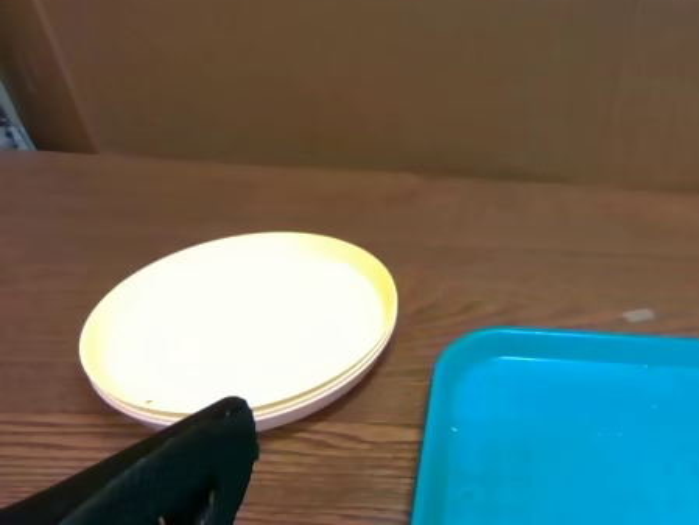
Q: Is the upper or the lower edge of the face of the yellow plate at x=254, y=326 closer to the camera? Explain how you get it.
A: Normal (right, down, forward): [-0.10, -0.80, -0.59]
Result: lower
